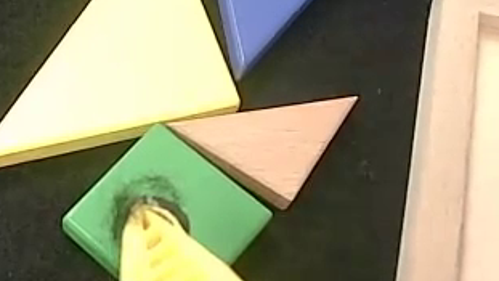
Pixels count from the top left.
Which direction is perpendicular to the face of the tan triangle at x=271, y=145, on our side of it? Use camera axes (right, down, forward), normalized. (0.30, -0.41, -0.86)
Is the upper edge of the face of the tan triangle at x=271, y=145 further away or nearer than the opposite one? Further away
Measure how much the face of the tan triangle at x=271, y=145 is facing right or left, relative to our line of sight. Right by 21 degrees
